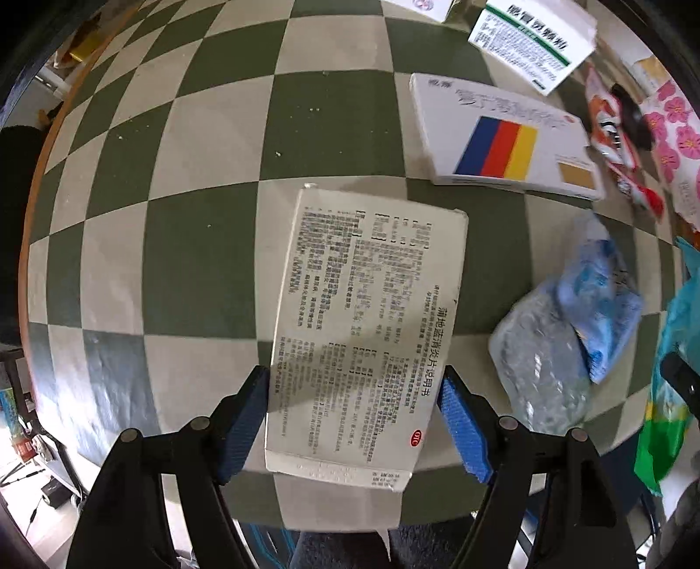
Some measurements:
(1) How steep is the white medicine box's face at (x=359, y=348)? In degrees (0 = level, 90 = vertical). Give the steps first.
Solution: Normal (right, down, forward): [-0.05, -0.04, -1.00]
Up: [0.01, 0.00, -1.00]
Result: 4°
